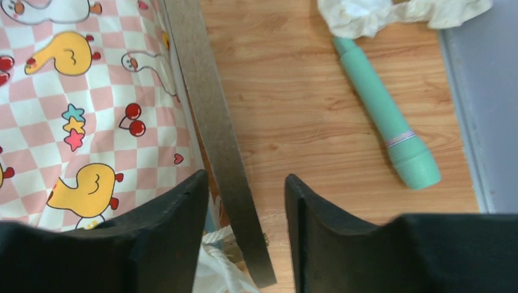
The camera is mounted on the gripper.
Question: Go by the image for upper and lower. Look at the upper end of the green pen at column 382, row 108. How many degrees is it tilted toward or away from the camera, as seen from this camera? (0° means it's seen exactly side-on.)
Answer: Away by 14 degrees

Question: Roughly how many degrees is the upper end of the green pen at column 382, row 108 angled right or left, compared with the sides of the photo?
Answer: Left by 30 degrees

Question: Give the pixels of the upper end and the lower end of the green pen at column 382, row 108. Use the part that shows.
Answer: column 338, row 34 and column 427, row 186

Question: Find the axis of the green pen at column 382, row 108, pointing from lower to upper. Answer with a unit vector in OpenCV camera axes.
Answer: (-0.36, -0.89, 0.28)

